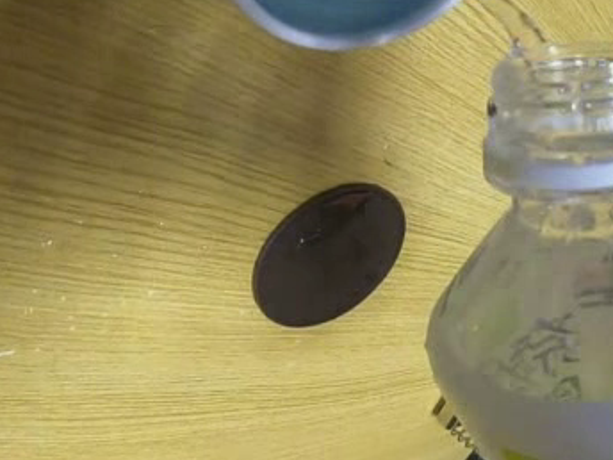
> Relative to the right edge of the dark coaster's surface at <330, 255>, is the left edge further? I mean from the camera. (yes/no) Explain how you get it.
Normal (right, down, forward): (0.55, 0.55, -0.62)
Result: no
